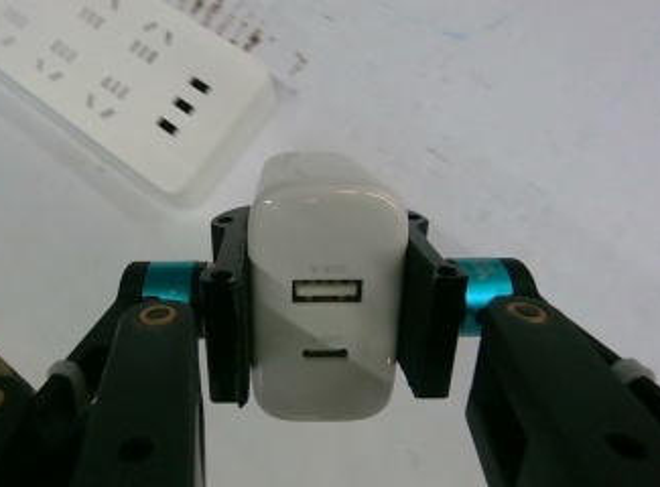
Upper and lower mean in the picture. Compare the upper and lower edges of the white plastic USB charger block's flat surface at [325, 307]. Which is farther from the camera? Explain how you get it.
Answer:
Normal (right, down, forward): (0.14, 0.24, -0.96)
Result: lower
